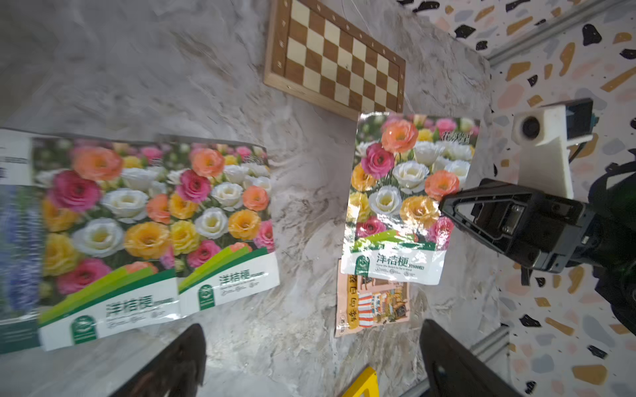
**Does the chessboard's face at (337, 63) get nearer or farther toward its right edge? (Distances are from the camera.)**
farther

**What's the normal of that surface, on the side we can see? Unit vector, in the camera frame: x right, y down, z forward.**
(0.54, -0.03, -0.84)

